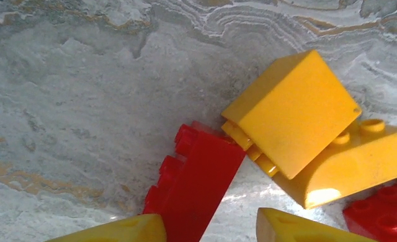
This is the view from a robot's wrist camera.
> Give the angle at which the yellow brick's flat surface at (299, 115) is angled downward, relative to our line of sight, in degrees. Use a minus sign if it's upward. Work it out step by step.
Normal (right, down, forward): (0.09, 0.12, -0.99)
Result: 7
